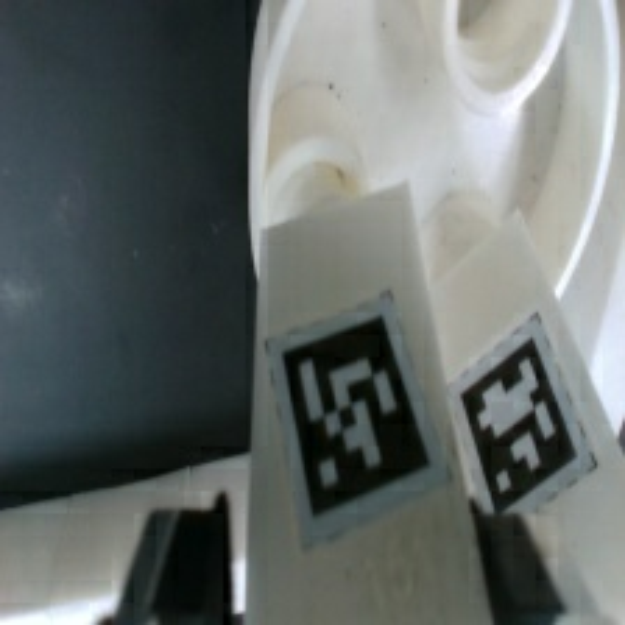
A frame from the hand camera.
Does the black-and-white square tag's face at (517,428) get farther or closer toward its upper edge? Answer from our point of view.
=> farther
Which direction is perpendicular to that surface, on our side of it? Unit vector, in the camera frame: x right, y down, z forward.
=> [-0.47, -0.45, -0.76]
